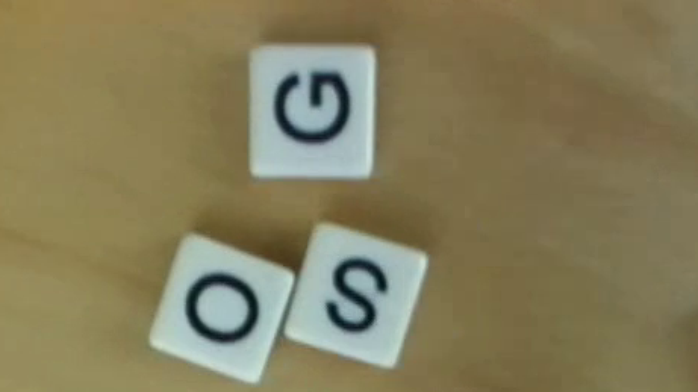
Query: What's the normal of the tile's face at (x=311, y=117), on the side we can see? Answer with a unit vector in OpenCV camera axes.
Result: x=0.04, y=-0.04, z=-1.00
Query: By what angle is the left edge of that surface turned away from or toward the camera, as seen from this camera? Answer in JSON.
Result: {"direction": "none", "degrees": 0}
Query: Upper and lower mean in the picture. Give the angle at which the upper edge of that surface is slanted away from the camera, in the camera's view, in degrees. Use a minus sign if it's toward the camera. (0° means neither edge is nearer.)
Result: 6
